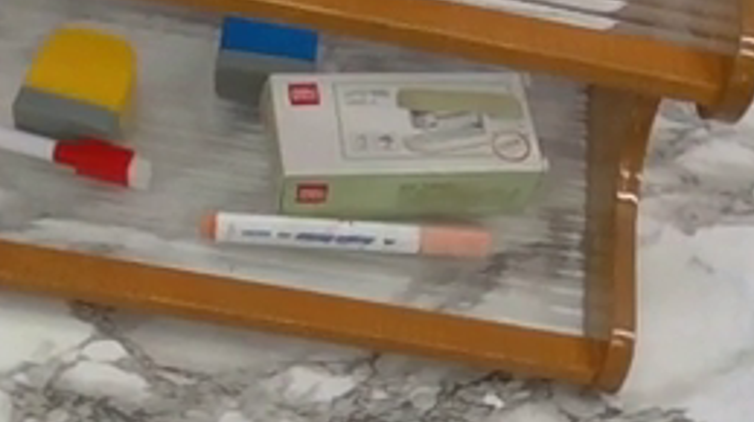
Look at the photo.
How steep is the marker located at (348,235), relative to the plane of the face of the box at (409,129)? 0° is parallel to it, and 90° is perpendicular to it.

1 degree

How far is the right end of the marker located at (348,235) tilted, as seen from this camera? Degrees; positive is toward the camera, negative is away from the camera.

-8

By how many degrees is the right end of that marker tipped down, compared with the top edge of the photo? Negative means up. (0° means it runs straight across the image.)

3

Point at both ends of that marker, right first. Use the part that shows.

(491,244) and (205,227)

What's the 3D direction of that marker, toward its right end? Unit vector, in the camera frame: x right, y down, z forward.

x=0.99, y=0.06, z=0.15

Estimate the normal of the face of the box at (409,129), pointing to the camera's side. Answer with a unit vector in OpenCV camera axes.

x=0.14, y=-0.55, z=-0.82

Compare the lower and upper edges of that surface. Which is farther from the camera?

upper

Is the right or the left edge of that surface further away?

right

